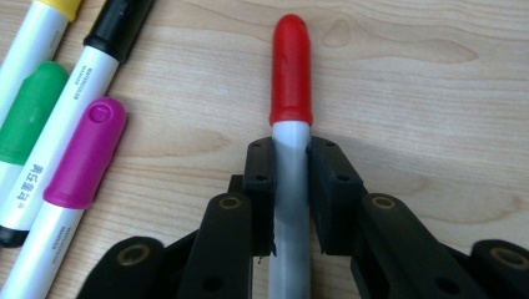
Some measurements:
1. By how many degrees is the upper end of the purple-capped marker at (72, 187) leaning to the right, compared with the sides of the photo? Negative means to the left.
24
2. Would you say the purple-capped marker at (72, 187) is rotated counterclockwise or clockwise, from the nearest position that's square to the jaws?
CW
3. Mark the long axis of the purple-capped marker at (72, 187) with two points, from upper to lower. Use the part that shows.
(112, 98) and (21, 297)
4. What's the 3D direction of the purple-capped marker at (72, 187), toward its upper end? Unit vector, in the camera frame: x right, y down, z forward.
[0.34, -0.93, 0.13]
